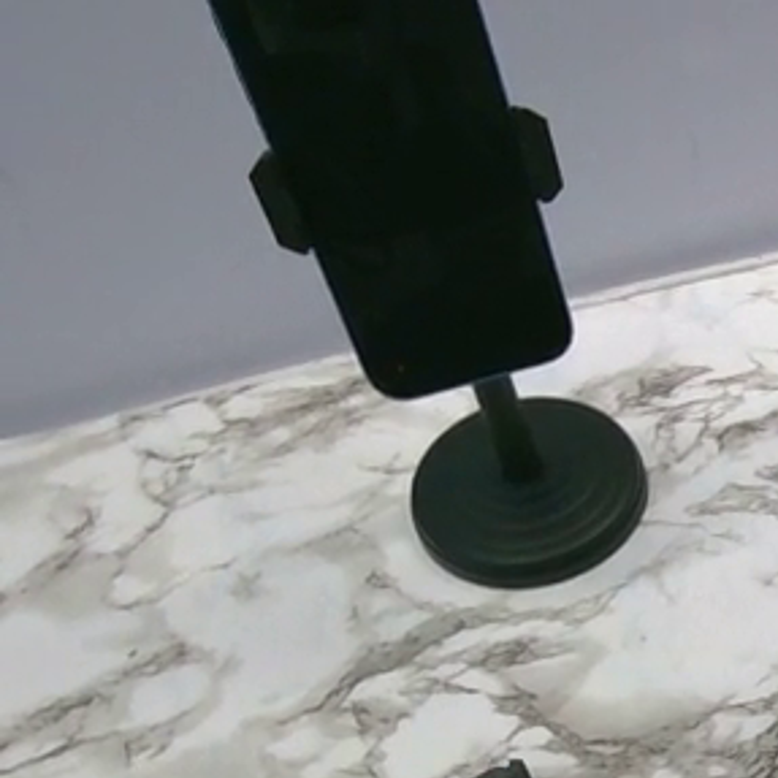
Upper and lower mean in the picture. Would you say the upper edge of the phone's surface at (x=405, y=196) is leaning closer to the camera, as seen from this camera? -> yes
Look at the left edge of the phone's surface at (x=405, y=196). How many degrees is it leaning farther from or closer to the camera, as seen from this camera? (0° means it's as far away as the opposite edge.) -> 0°
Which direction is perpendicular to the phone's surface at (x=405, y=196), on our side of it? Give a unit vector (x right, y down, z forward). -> x=-0.01, y=0.36, z=-0.93
